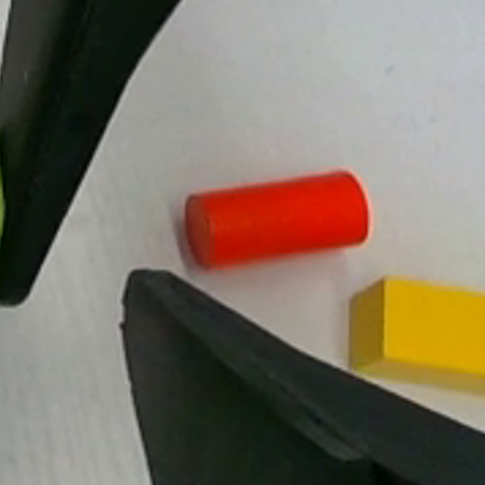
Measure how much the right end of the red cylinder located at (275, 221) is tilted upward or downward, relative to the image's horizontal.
12° up.
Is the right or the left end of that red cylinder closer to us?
Left.
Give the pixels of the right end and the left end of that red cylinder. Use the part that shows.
(368, 201) and (186, 239)
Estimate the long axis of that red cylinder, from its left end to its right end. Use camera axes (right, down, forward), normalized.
(0.91, -0.21, 0.35)
